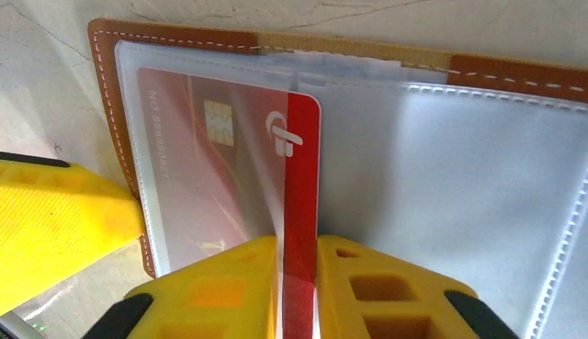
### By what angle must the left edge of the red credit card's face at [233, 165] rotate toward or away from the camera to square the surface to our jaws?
Turn it 29 deg toward the camera

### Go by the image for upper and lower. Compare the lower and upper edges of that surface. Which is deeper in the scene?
Lower

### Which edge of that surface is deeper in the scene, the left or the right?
Left

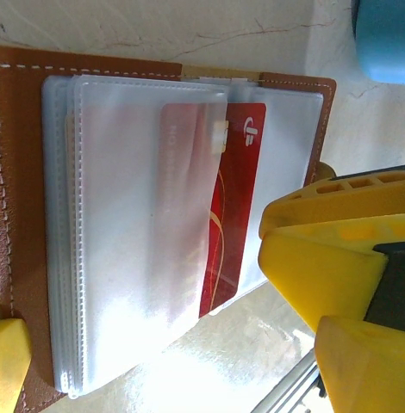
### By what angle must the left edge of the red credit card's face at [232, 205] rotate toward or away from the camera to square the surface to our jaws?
Turn it 44 deg away from the camera

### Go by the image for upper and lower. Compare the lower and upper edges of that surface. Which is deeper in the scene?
Lower

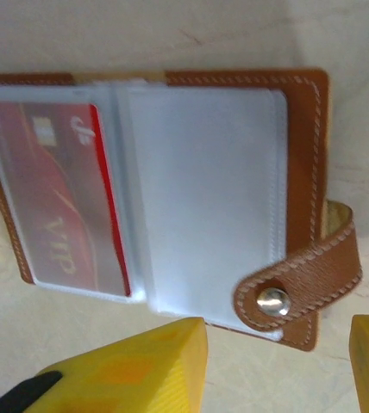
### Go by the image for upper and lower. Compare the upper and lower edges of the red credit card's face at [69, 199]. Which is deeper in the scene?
Lower

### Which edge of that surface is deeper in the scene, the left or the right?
Left

